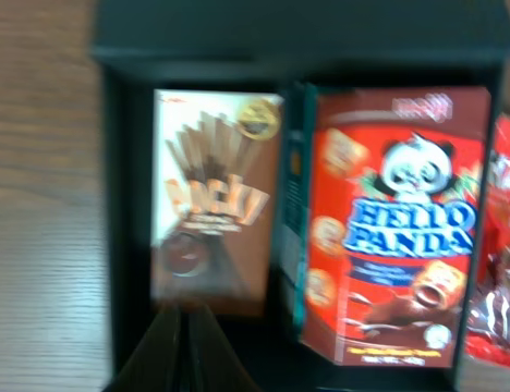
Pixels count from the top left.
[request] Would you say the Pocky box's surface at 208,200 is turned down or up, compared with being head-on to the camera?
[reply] down
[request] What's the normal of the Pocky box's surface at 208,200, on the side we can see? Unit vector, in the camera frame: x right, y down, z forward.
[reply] x=0.15, y=0.17, z=-0.97
